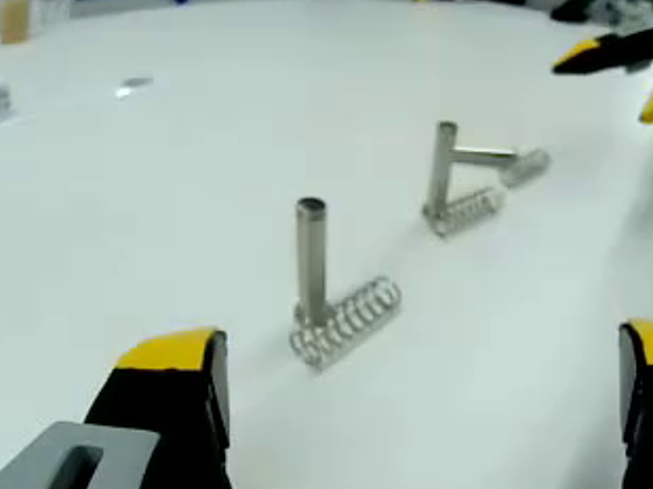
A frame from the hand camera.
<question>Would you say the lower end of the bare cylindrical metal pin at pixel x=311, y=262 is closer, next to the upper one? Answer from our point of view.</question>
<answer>No.</answer>
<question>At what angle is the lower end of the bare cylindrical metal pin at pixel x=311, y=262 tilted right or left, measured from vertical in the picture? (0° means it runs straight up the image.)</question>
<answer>0°.</answer>
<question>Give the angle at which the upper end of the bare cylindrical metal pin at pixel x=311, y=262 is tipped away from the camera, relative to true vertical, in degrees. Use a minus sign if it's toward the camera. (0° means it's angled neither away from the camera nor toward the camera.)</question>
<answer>0</answer>
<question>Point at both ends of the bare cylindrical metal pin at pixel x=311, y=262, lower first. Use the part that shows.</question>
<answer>x=313, y=325 and x=312, y=199</answer>
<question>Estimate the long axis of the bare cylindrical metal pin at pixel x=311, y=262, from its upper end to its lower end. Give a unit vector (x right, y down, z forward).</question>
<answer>x=-0.02, y=0.79, z=0.61</answer>
